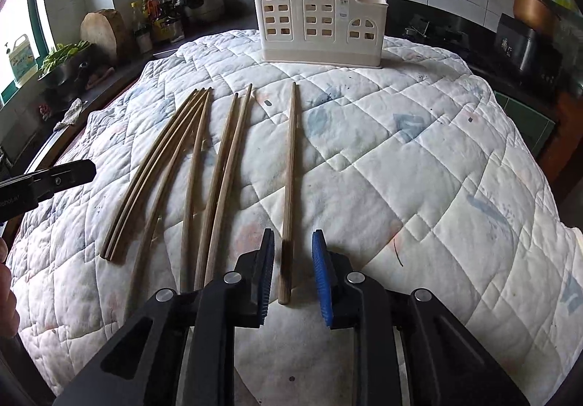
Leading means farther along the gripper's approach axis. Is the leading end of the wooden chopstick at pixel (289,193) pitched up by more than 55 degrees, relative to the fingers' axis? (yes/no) No.
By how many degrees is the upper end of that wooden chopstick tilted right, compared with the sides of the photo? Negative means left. 3
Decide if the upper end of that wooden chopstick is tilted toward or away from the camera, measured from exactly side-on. Away.
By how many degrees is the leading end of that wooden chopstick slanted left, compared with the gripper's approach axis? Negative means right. -2
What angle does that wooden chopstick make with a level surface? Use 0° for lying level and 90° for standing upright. 0 degrees.
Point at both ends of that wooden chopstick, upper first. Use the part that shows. (294,82) and (284,304)
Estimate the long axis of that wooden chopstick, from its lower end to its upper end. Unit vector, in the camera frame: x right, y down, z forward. (0.03, -0.84, 0.54)
